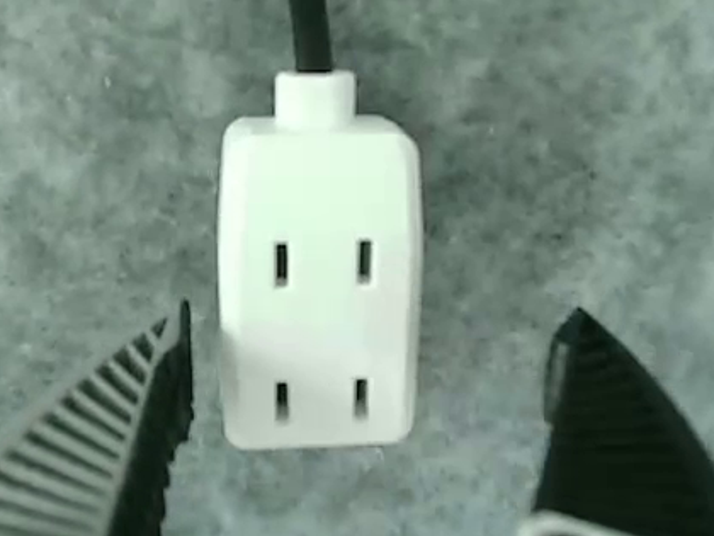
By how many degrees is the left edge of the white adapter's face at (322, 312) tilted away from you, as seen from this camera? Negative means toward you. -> -7
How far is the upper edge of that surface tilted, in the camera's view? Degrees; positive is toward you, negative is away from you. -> 24
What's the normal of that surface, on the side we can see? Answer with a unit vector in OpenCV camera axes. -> x=0.16, y=0.35, z=-0.92
